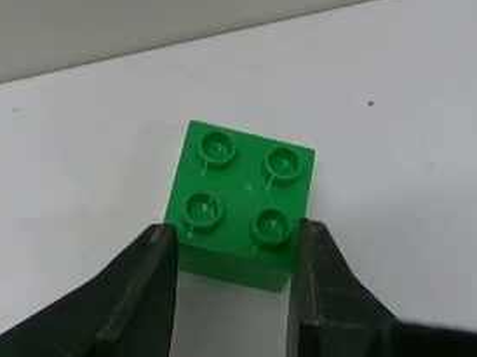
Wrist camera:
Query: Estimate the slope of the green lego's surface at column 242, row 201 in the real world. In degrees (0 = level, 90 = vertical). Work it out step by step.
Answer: Normal (right, down, forward): [0.12, -0.33, -0.93]
Up: [0.14, -0.42, -0.90]
Result: 6°
